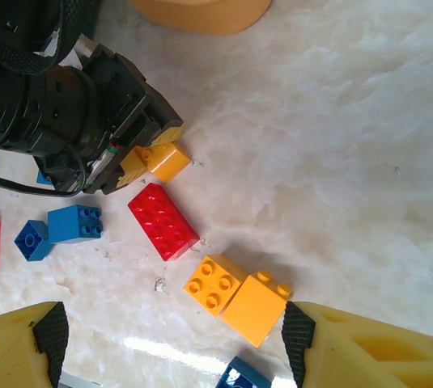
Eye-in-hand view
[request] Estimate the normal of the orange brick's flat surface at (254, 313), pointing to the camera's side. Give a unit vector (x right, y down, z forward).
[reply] [-0.28, -0.11, -0.95]
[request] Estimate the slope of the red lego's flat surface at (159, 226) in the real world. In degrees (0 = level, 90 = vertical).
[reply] 2°
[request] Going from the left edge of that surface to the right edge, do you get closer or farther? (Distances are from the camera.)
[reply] closer
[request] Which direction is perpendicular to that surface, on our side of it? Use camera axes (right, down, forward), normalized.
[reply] [-0.29, -0.17, -0.94]
